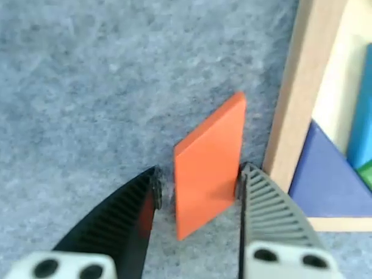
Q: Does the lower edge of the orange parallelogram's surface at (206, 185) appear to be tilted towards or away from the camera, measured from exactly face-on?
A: away from the camera
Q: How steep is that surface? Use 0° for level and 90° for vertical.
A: 5 deg
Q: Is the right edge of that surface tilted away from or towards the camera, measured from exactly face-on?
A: away from the camera
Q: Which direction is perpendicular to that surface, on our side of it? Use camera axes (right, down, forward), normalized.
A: x=0.12, y=0.55, z=-0.83
